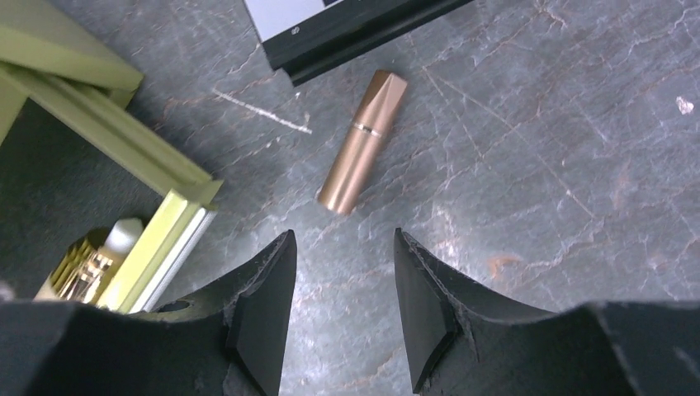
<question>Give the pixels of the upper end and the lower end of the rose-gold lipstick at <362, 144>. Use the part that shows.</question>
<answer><393, 73> and <334, 211></answer>
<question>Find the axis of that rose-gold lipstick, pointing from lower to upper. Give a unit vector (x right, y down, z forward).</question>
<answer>(0.39, -0.90, -0.17)</answer>
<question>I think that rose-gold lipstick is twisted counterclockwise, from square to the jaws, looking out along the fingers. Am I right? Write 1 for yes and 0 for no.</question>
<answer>0</answer>
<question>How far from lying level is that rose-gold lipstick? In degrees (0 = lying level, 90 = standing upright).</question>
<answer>3°</answer>
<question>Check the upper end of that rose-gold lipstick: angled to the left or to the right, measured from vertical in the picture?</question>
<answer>to the right</answer>
